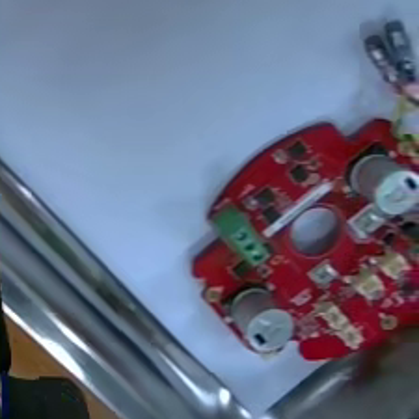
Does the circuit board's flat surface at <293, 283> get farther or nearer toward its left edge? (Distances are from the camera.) Nearer
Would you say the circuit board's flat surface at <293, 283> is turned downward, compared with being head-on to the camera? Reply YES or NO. YES
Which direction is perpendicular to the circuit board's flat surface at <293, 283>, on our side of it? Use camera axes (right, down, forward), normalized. [0.33, 0.41, -0.85]
